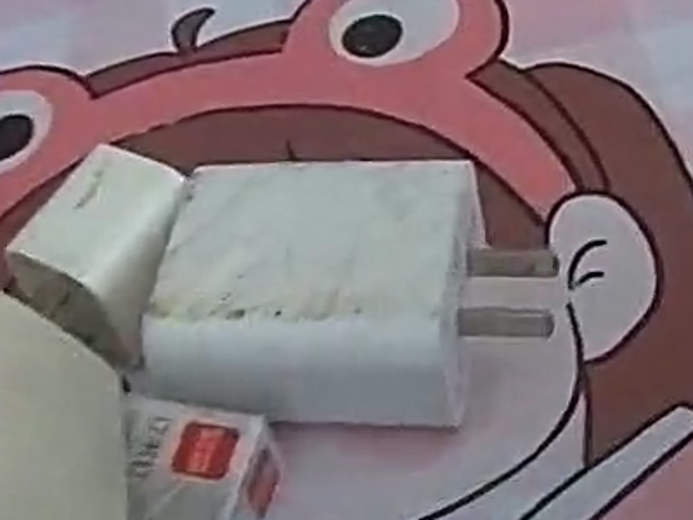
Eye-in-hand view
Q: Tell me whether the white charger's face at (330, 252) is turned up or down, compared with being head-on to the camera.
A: up
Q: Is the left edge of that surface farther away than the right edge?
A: yep
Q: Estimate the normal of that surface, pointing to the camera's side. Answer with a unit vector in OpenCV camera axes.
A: [-0.18, -0.63, -0.76]
